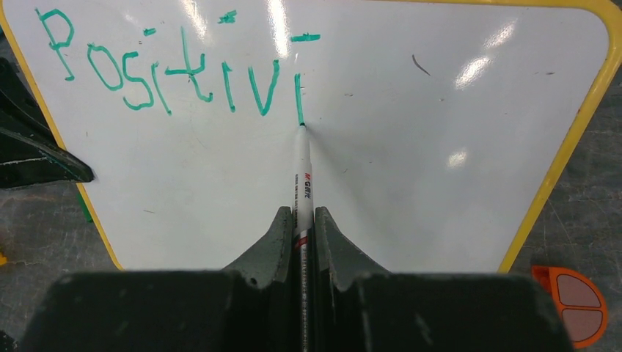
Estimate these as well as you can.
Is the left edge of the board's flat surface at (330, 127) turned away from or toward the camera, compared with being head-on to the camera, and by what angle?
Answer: Away by 13°.
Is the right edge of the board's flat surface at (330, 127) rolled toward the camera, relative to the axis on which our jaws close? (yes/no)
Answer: Yes.
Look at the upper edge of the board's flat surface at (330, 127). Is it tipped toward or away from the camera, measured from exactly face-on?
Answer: Toward.
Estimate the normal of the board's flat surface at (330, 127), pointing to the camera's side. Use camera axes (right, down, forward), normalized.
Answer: x=-0.26, y=0.49, z=-0.83
